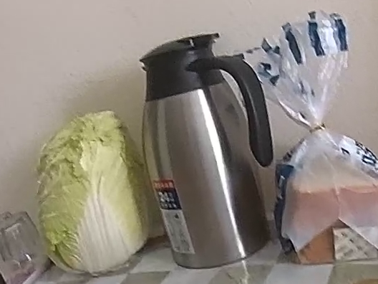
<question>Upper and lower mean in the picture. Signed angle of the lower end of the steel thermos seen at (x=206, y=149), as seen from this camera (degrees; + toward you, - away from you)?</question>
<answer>-6</answer>
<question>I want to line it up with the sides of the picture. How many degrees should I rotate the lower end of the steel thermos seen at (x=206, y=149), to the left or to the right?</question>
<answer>Turn it left by 8 deg.</answer>
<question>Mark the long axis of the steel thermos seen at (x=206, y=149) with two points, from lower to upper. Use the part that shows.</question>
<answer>(x=225, y=265) and (x=192, y=35)</answer>
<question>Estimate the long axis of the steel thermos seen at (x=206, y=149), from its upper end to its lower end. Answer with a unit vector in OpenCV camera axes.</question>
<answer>x=0.18, y=0.98, z=0.07</answer>
